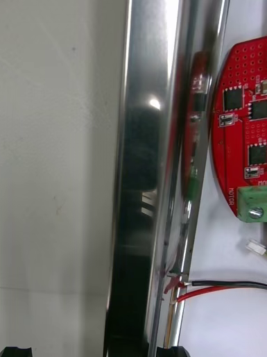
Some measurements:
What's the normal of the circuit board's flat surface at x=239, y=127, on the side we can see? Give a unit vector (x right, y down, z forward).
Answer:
[-0.11, 0.16, -0.98]
